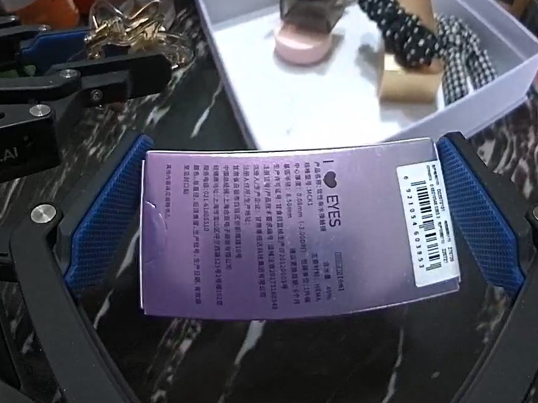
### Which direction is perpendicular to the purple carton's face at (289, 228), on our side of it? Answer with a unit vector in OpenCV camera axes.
(-0.02, -0.17, -0.99)

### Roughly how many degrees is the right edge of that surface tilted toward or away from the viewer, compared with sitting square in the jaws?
Away by 2°

